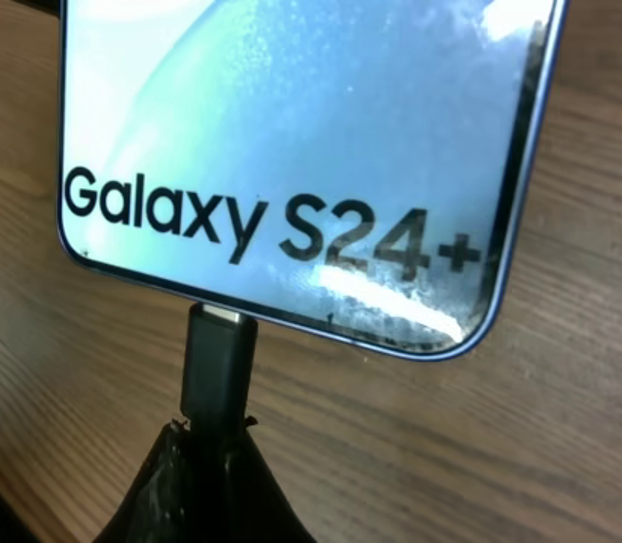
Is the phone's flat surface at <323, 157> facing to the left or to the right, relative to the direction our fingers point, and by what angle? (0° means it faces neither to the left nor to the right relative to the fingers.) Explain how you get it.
Normal (right, down, forward): x=-0.18, y=0.19, z=-0.96
Fingers: x=-0.16, y=-0.42, z=0.89
Result: Left by 21°
